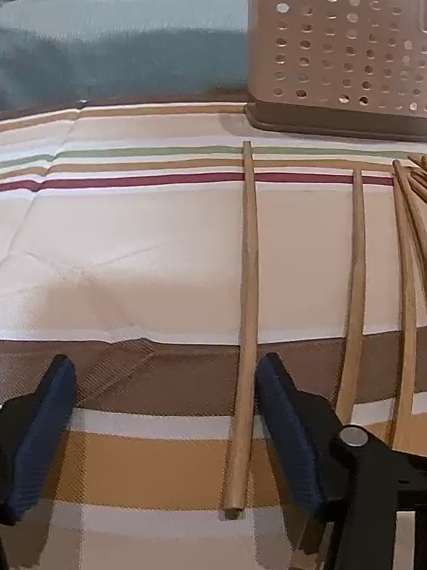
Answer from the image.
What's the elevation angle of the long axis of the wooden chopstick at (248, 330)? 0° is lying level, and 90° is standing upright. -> 0 degrees
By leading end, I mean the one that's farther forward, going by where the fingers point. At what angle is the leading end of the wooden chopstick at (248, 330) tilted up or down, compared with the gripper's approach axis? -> Up by 27 degrees
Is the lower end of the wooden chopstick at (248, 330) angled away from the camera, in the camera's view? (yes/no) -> No
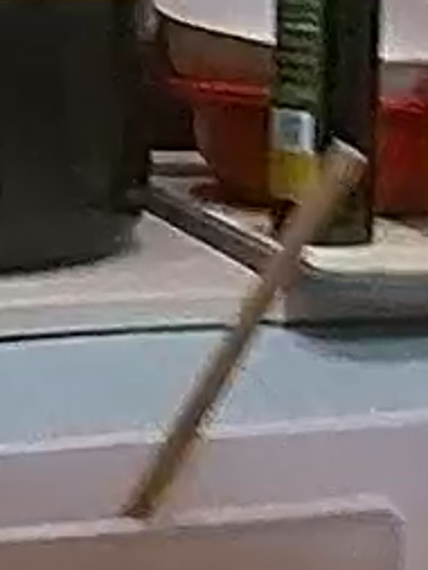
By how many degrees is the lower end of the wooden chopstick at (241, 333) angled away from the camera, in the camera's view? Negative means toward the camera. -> 10
